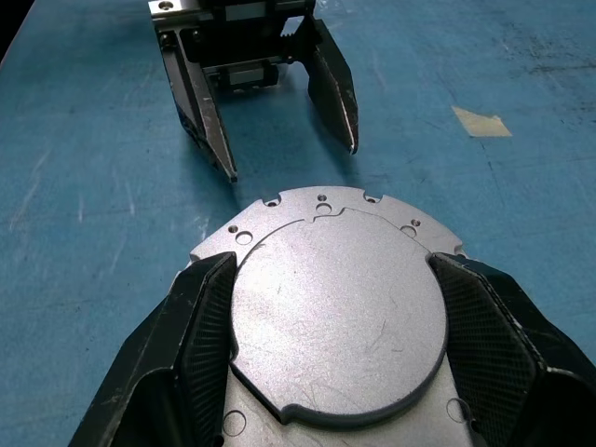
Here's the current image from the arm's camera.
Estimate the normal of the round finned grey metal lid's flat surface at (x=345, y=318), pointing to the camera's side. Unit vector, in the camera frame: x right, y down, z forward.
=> [0.02, -0.66, -0.75]
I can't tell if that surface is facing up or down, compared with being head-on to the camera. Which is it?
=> up
